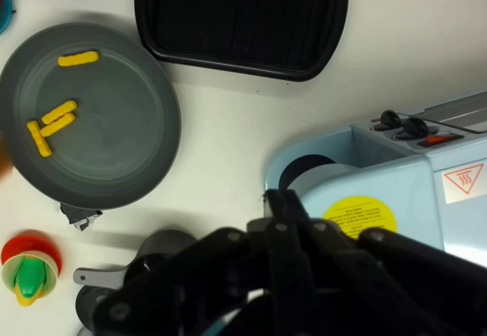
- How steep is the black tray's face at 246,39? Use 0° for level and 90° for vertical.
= 3 degrees
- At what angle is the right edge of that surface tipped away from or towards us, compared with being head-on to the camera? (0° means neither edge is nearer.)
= 2 degrees away
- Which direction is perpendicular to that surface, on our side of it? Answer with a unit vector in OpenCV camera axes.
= x=0.02, y=0.24, z=-0.97
